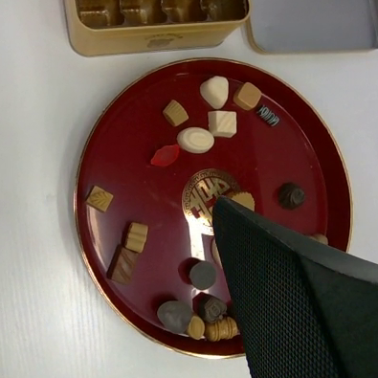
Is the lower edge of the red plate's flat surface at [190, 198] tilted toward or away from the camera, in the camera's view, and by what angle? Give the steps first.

Normal (right, down, forward): [0.39, -0.06, -0.92]
Result: 2° toward

